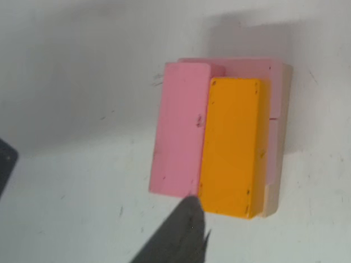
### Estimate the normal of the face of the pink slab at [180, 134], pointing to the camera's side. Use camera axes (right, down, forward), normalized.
[-0.60, 0.01, -0.80]

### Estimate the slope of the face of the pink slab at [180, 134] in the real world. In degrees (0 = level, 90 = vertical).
1 degree.

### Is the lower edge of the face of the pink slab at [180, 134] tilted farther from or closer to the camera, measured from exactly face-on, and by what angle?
Farther from the camera by 1 degree.

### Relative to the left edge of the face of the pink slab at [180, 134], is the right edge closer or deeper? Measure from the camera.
Closer.

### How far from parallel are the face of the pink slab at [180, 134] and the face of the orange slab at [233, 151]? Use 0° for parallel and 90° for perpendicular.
4 degrees.

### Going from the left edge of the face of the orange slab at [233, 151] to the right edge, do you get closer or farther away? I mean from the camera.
Closer.

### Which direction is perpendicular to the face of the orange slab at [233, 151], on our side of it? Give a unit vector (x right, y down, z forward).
[-0.54, 0.03, -0.84]

